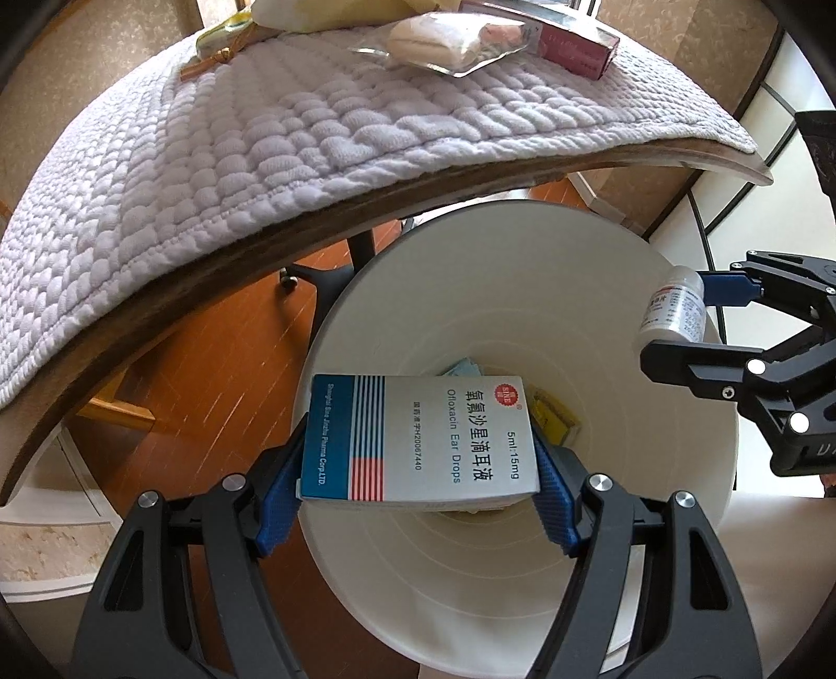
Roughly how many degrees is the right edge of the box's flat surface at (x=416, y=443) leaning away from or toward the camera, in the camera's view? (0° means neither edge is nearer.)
4° away from the camera
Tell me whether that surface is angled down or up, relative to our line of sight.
up
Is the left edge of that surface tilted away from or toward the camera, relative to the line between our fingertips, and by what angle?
3° toward the camera
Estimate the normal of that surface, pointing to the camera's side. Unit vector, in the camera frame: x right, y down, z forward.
(0.07, -0.58, -0.81)
